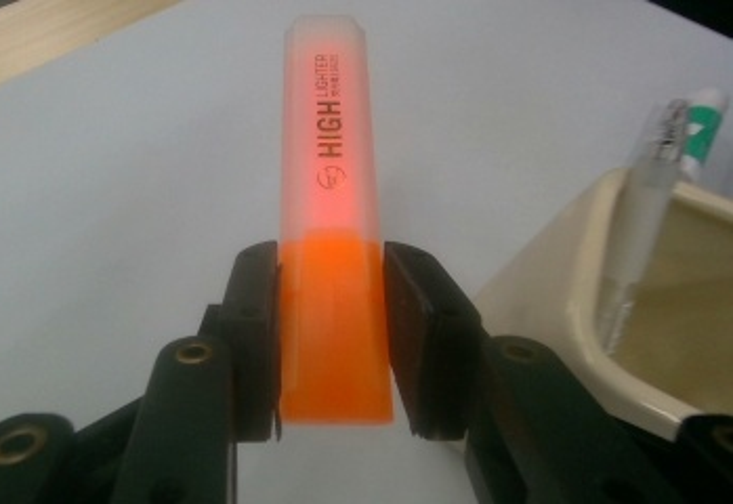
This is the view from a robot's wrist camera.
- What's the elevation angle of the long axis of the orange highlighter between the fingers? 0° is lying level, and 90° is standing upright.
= 4°.
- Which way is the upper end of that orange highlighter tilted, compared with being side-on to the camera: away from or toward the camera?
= Away.
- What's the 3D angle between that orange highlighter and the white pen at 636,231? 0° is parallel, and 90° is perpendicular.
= 51°.
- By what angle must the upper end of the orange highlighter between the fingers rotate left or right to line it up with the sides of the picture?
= Turn it 2° right.
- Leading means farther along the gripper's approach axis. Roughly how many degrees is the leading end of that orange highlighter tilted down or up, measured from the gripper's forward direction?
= 46° up.
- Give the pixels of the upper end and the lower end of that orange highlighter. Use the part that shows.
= 322,16 and 335,423
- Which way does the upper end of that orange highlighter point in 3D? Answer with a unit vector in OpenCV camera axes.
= x=-0.06, y=-0.90, z=0.44
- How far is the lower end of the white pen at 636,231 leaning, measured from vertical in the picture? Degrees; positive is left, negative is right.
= 17
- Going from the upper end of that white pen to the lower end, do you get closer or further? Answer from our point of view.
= Further.
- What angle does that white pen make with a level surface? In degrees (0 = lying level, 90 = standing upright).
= 54°.
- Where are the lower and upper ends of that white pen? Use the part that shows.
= 599,349 and 677,101
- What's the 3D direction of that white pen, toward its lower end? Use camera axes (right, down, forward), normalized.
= x=-0.04, y=0.91, z=0.41
